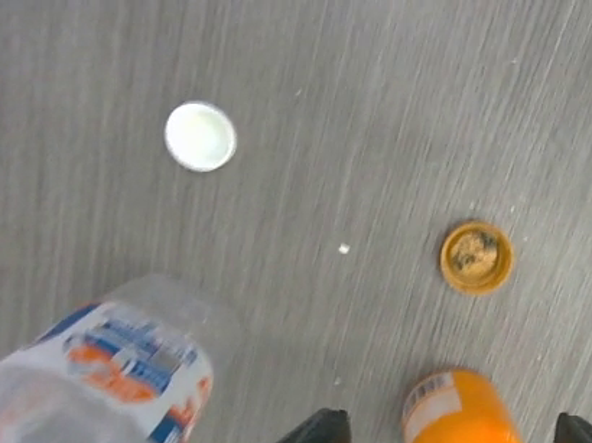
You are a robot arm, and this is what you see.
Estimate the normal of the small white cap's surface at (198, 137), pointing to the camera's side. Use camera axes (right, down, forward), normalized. x=-0.10, y=0.15, z=-0.98
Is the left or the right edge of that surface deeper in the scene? the left edge
